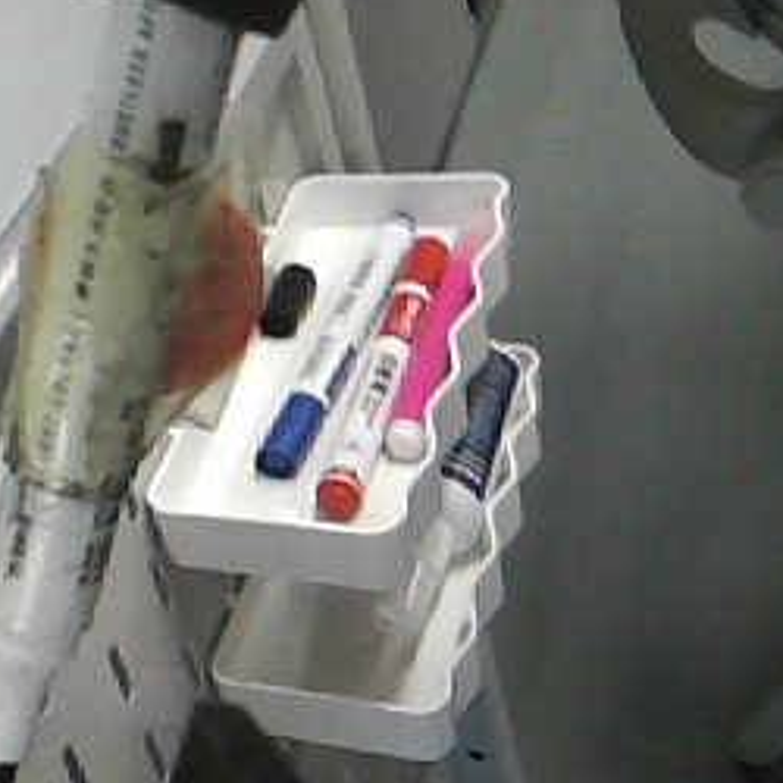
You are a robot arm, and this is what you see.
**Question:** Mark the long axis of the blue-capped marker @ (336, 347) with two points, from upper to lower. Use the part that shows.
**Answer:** (404, 214) and (270, 477)

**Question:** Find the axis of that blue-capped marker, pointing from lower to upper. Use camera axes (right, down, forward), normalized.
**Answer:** x=0.28, y=-0.63, z=0.72

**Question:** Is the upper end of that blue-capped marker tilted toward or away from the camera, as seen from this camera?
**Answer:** away

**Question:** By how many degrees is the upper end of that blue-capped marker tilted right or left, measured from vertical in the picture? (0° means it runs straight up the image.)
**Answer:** 27° right

